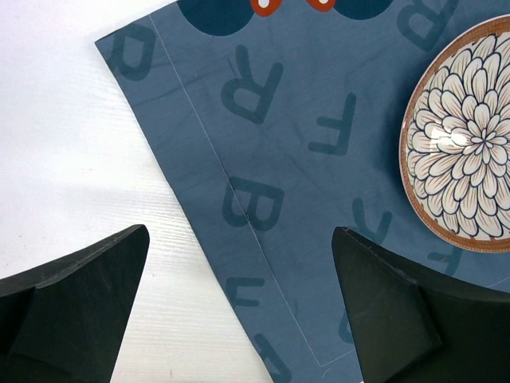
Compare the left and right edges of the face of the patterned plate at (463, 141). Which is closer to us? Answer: Left.
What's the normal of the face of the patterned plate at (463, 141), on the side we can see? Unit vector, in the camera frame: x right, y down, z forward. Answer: x=0.09, y=0.16, z=-0.98
